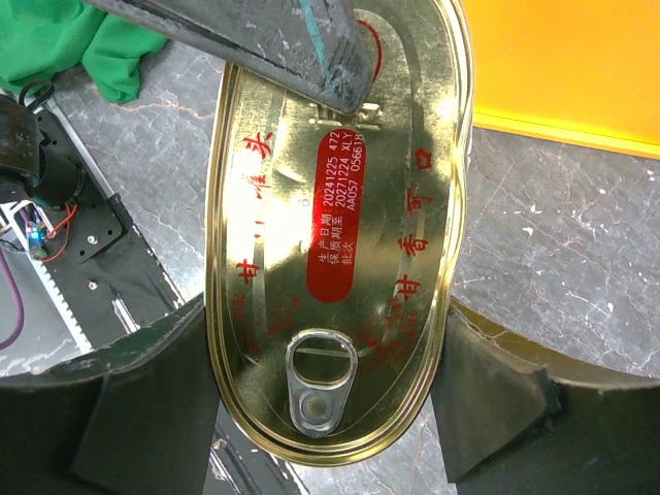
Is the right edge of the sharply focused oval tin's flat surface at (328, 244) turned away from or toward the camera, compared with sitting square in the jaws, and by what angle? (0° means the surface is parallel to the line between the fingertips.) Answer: Toward by 4°
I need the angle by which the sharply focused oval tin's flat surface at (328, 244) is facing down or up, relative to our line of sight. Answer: Down by 4°
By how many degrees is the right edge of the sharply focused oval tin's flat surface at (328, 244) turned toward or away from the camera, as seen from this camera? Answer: Toward by 4°
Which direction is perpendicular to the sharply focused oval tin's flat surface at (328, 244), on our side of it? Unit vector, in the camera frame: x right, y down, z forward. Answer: x=-0.07, y=0.08, z=-0.99
